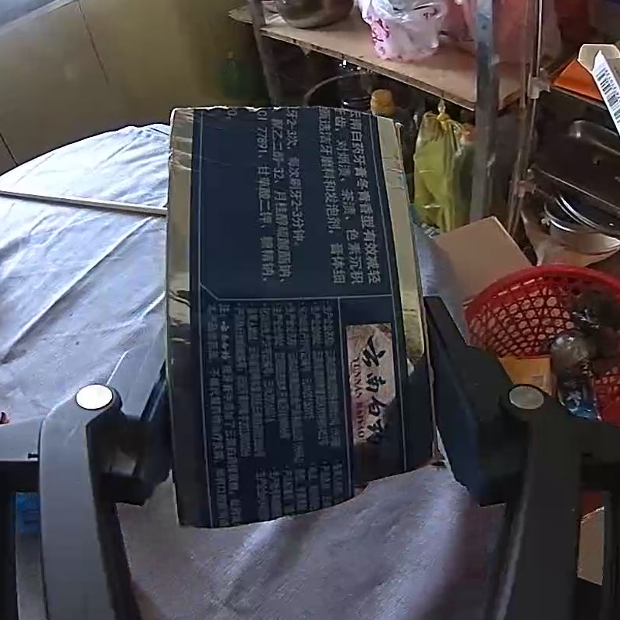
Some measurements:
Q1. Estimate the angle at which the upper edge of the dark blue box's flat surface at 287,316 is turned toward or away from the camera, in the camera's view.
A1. Away from the camera by 6 degrees.

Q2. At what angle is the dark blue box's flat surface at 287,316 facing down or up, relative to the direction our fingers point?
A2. Up by 37 degrees.

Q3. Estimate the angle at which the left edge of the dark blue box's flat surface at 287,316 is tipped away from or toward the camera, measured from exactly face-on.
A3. Toward the camera by 11 degrees.

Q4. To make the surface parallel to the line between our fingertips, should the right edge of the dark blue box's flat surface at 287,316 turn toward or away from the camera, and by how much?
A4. Turn it toward the camera by 12 degrees.

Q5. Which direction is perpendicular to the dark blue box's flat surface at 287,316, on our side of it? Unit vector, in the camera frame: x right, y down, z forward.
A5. [0.24, -0.11, -0.96]

